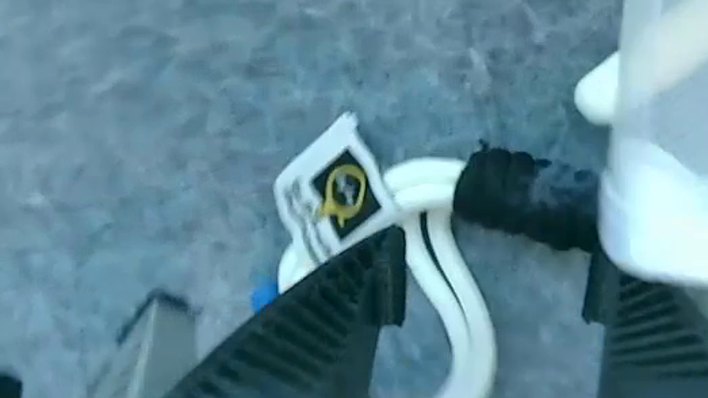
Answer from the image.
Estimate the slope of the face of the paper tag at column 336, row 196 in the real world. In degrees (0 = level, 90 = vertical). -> 2 degrees
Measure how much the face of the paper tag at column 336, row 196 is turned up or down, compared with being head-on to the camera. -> 18 degrees down
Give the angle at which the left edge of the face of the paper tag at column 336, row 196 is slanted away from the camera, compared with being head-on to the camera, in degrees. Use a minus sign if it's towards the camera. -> 28
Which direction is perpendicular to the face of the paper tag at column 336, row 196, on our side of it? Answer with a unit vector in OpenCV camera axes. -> [-0.43, 0.28, -0.86]
